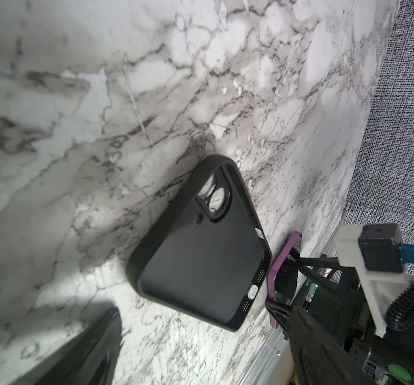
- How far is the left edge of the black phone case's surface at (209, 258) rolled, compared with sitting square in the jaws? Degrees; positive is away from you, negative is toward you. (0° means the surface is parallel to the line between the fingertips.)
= -46
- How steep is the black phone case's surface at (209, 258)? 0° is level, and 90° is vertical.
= 0 degrees.
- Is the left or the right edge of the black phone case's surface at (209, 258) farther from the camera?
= The right edge.
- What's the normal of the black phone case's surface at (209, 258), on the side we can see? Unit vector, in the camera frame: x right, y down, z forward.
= [0.74, 0.27, -0.61]
